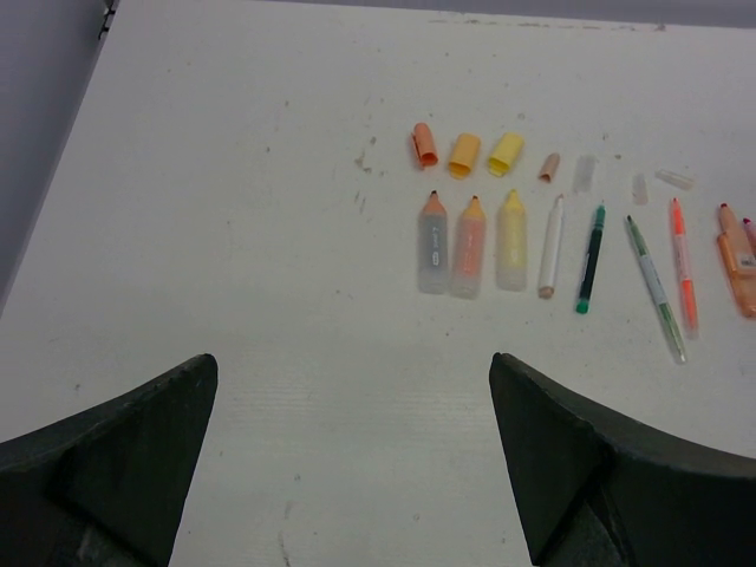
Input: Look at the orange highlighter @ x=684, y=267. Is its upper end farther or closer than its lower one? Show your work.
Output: Ends: upper x=674, y=198; lower x=693, y=337
Axis, lower to upper (right, down, forward): [0.14, -0.91, 0.39]
Result: Farther.
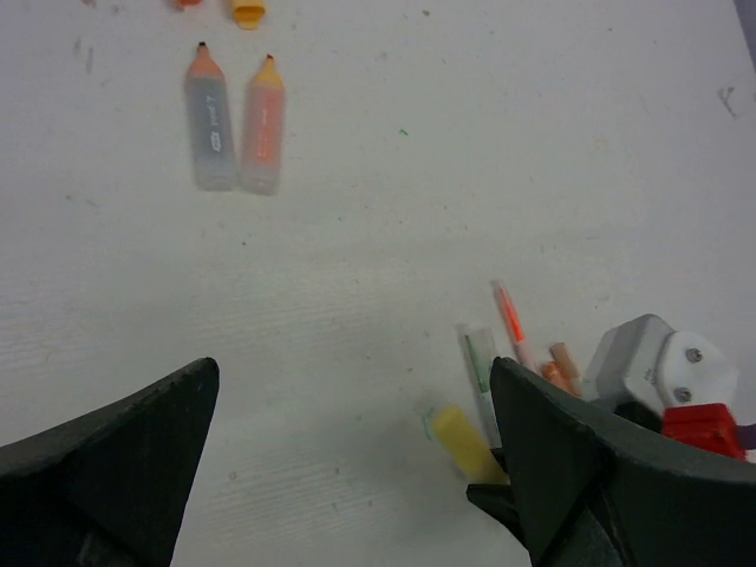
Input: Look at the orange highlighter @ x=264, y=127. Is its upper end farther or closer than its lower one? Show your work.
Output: Ends: upper x=269, y=55; lower x=259, y=193
Axis, lower to upper (right, down, forward): [0.02, -0.98, 0.18]
Result: Farther.
